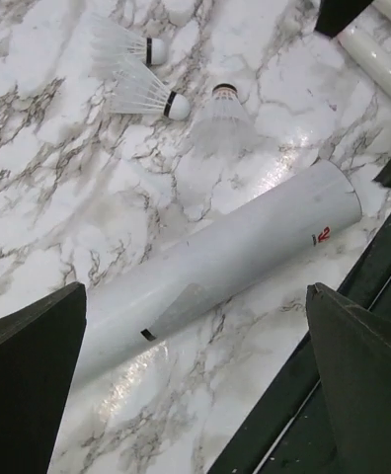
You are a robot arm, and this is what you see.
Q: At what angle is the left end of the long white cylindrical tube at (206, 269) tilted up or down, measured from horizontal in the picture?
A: Down by 32 deg.
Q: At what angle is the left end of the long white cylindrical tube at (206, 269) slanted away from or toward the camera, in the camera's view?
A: Away by 2 deg.
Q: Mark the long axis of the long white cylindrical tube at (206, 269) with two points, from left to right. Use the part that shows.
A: (58, 360) and (349, 182)
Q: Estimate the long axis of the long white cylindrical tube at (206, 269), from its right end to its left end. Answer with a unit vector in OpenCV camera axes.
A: (-0.85, 0.52, 0.00)
